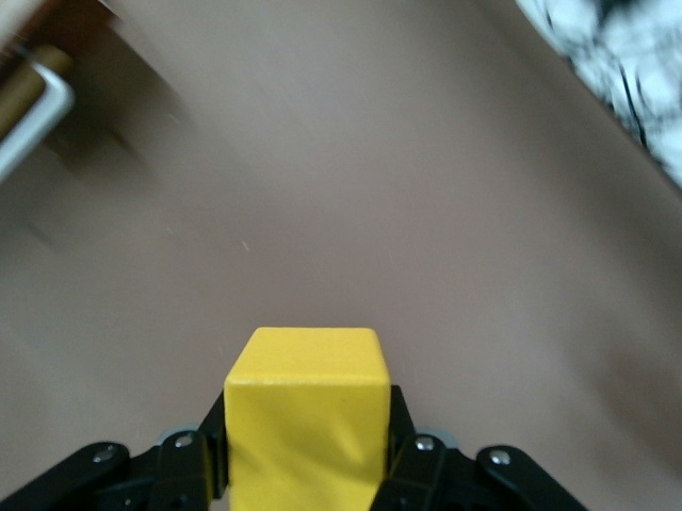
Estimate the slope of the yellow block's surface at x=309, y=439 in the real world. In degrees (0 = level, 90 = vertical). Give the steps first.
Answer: Normal (right, down, forward): (0.01, 0.09, -1.00)
Up: (-0.03, 0.09, -1.00)
Result: 2°
